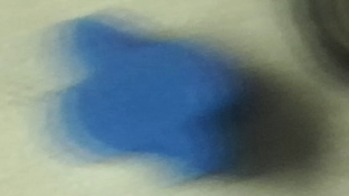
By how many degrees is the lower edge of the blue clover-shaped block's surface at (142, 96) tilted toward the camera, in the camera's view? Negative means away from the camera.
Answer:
3
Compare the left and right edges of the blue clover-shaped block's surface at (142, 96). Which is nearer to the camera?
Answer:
right
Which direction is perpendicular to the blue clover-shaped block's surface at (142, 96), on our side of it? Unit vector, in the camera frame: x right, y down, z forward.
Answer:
x=-0.26, y=-0.05, z=-0.97
